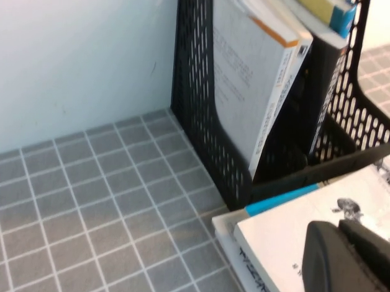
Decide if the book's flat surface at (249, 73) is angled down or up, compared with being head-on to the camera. down
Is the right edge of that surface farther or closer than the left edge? closer
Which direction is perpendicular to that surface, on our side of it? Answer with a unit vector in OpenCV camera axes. (-0.89, 0.28, -0.35)
